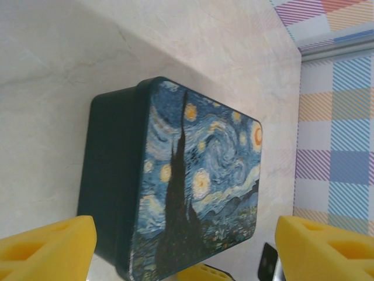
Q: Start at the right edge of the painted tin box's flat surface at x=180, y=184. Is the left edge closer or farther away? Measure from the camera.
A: Closer.
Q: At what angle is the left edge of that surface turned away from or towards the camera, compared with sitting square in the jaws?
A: Towards the camera by 49°.
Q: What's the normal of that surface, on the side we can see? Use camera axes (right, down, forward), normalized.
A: [0.77, 0.02, -0.64]
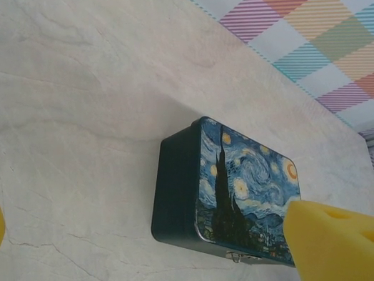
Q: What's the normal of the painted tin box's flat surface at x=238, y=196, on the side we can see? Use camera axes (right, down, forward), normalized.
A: [0.65, -0.31, -0.69]
